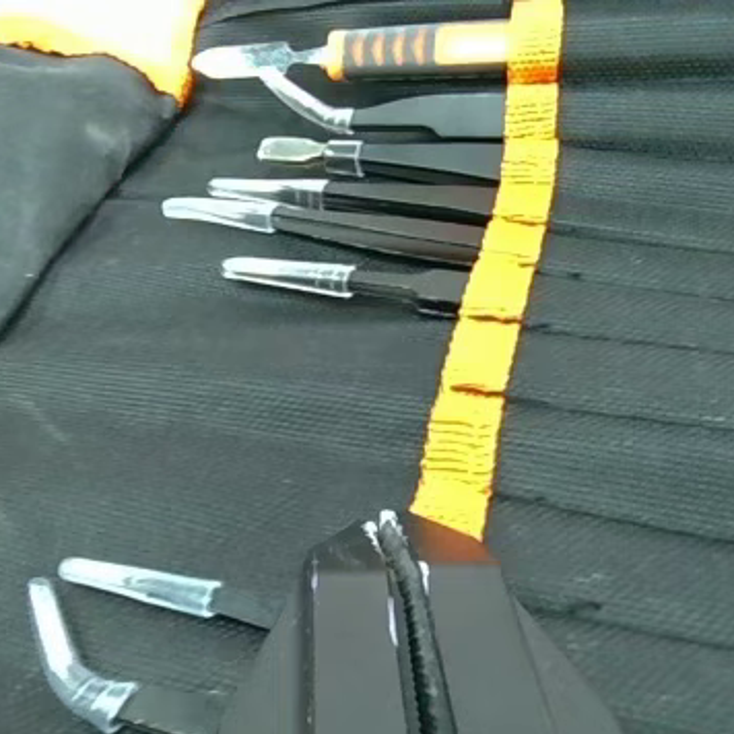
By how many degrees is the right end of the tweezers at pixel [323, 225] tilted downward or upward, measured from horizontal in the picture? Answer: 8° downward
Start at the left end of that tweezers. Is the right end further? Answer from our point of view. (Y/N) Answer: N
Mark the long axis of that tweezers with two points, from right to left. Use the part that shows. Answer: [481, 247] and [163, 204]
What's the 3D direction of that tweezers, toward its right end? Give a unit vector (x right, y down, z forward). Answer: (0.94, 0.18, -0.27)
